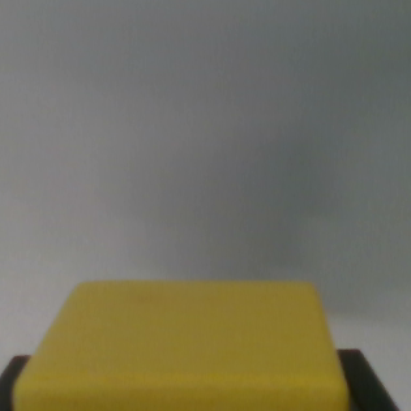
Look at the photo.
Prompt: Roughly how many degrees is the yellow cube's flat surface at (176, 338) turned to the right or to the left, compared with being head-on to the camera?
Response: Left by 2°.

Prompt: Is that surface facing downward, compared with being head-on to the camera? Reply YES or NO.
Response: NO

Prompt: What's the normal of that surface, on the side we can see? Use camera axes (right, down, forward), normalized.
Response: (-0.01, -0.95, -0.31)

